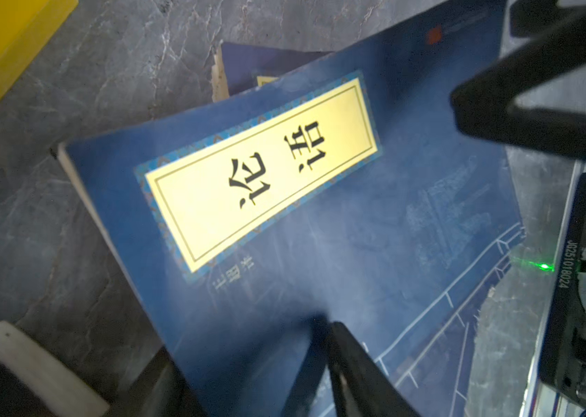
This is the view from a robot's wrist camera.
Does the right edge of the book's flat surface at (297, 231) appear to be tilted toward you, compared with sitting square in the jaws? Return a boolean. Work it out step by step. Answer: Normal (right, down, forward): x=0.53, y=0.00, z=-0.85
Line between the fingertips: x=0.99, y=0.00, z=0.17
Result: false
